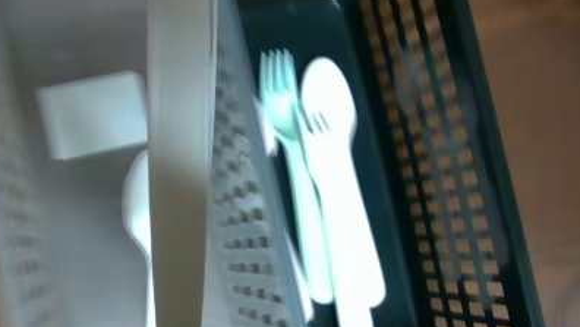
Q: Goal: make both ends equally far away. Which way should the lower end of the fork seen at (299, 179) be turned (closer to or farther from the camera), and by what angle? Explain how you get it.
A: Ends: lower (328, 302); upper (268, 52)
Axis, upper to lower (right, down, forward): x=0.24, y=0.97, z=-0.07
Result: Turn it farther from the camera by 2°
